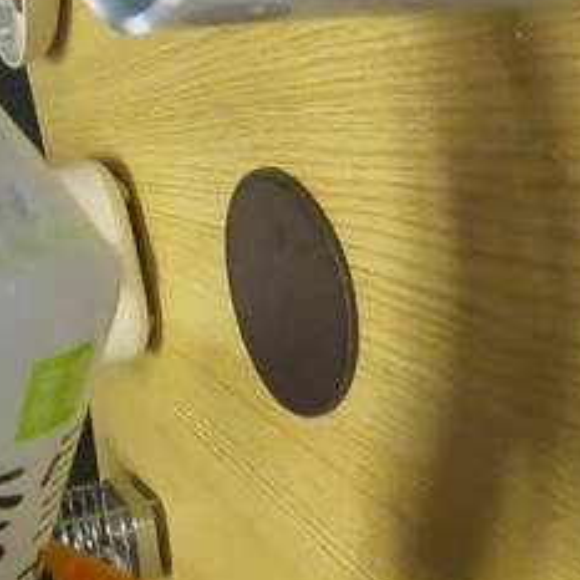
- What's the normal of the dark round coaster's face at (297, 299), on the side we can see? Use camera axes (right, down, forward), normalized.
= [-0.85, 0.22, -0.48]
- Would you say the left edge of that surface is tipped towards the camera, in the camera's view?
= nope
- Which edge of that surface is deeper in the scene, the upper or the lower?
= lower
